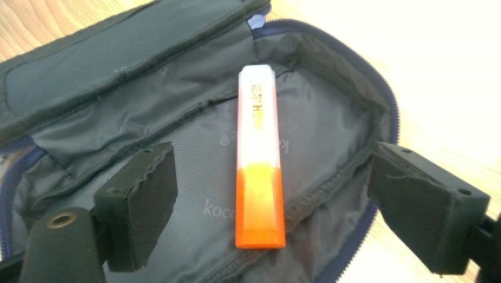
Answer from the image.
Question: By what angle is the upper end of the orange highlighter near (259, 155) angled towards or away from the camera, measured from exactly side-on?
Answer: 32 deg away.

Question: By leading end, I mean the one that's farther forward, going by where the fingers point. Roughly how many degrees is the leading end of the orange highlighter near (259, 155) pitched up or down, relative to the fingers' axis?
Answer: 41 deg up.

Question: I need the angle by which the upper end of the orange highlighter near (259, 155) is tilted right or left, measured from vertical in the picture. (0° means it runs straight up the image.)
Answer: 2 deg left.

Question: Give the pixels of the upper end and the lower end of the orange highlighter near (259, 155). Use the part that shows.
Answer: (255, 65) and (262, 248)

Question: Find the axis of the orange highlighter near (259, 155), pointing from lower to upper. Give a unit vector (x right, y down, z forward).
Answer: [-0.01, -0.85, 0.52]

